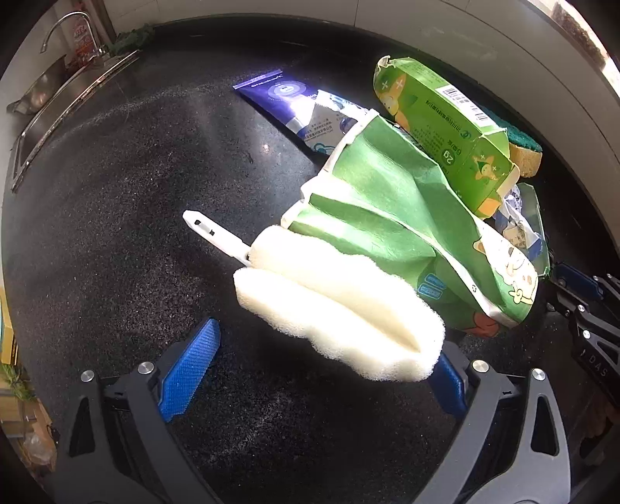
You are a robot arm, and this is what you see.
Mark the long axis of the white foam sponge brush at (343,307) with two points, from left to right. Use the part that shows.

(248,250) and (438,359)

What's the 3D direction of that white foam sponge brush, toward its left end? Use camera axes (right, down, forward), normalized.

x=-0.84, y=-0.46, z=0.29

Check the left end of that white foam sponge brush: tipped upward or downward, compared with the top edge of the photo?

up

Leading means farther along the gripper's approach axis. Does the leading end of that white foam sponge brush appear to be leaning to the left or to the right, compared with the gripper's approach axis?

left

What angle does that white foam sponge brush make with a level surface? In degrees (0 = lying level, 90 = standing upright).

9 degrees

